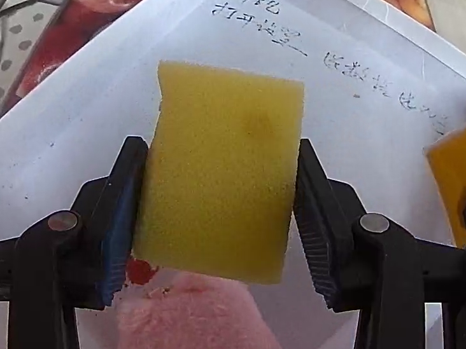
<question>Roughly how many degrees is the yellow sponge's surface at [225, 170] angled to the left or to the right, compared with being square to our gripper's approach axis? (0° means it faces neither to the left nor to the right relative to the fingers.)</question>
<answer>3° to the right</answer>
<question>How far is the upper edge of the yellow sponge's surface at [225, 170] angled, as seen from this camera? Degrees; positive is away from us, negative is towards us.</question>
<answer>9</answer>
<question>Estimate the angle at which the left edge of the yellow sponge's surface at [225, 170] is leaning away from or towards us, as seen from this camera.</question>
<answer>4° towards us</answer>
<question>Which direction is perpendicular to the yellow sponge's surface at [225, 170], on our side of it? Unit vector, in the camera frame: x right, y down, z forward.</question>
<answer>[0.09, -0.14, -0.99]</answer>
